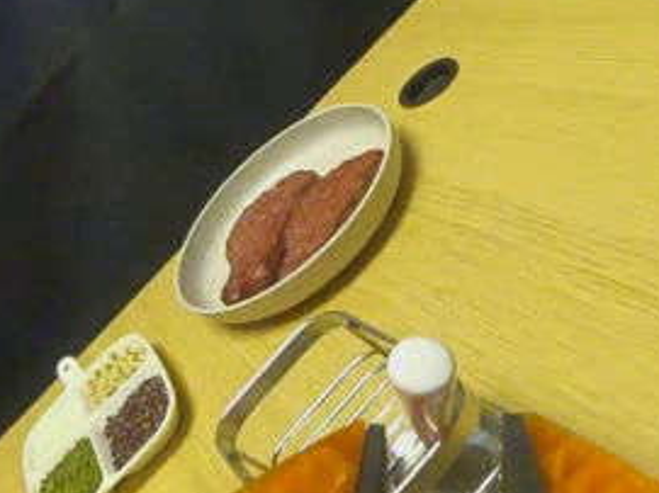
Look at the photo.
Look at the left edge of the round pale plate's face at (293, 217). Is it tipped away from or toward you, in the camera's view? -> away from me
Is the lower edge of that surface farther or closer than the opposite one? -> closer
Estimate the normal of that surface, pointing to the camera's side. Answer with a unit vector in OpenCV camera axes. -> (-0.67, -0.58, -0.47)
